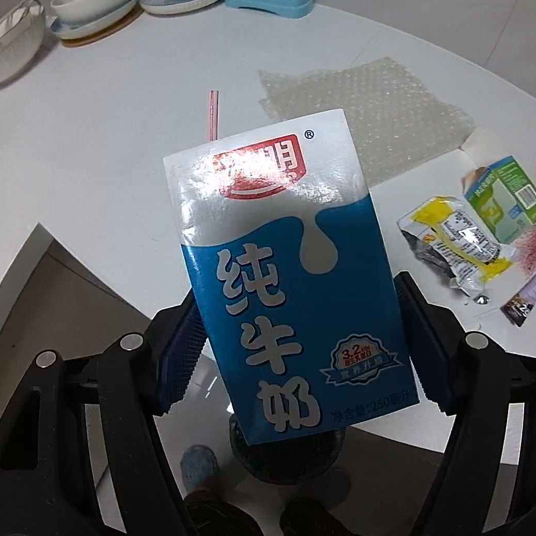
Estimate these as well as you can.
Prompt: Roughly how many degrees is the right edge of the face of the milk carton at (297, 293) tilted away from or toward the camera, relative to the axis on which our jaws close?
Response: 0°.

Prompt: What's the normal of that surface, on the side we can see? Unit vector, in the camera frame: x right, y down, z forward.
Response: x=-0.10, y=0.04, z=-0.99

